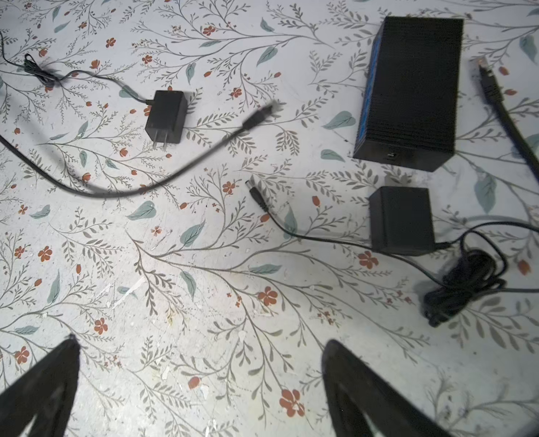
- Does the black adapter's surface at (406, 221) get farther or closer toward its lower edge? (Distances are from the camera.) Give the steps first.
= Normal (right, down, forward): (0.04, -0.30, -0.95)
Result: closer
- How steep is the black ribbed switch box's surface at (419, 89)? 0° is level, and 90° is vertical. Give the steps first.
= Normal (right, down, forward): (0.03, -0.30, -0.95)
Up: (0.06, -0.29, -0.95)
Result: 2 degrees
